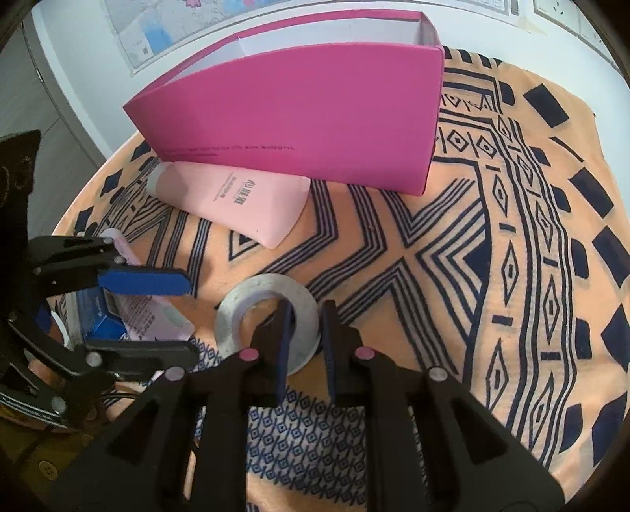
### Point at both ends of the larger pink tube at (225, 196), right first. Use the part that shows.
(302, 219) and (148, 176)

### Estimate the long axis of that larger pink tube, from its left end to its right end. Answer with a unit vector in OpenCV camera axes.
(0.92, 0.32, -0.23)

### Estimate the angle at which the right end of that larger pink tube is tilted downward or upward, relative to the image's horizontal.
16° down.

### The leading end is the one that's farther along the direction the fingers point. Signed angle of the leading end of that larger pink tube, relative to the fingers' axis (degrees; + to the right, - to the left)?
-69

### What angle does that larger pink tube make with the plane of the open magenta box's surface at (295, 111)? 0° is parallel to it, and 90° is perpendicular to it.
3°.

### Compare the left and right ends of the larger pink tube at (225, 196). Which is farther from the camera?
Left.

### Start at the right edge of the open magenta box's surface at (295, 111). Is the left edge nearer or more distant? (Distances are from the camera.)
More distant.

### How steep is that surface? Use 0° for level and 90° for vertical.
87°.

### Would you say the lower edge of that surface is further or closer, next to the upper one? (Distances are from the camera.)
Further.

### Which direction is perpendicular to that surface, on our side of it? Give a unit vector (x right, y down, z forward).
(-0.34, 0.86, -0.38)

